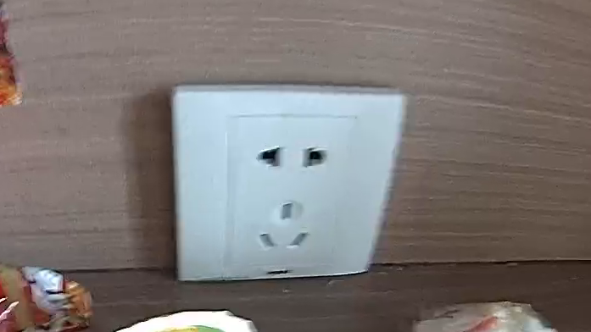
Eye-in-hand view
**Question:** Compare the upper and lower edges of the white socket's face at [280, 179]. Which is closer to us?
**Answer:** Upper

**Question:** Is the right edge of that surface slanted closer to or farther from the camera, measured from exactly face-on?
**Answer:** Farther

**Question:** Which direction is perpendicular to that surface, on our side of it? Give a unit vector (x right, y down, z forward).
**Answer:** (0.22, 0.47, -0.85)

